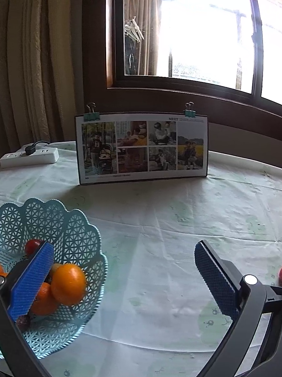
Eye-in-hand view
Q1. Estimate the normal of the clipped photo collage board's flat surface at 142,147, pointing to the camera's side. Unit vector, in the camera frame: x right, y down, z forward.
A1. [0.20, 0.28, -0.94]

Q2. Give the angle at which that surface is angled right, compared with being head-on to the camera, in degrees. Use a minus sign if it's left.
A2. 12

